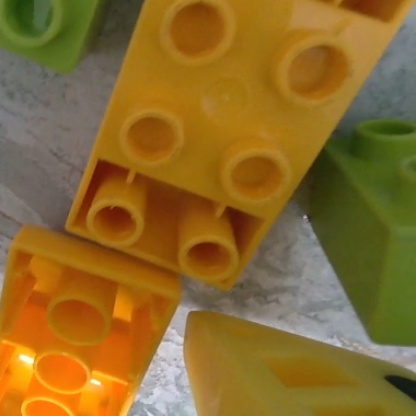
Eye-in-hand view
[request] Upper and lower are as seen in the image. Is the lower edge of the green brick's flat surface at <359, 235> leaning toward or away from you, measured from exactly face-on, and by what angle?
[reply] away by 2°
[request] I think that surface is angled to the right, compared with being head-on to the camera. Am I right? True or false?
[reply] false
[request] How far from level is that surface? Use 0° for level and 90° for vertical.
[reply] 89°
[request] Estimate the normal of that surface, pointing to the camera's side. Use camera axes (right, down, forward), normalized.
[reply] (-1.00, 0.00, -0.09)
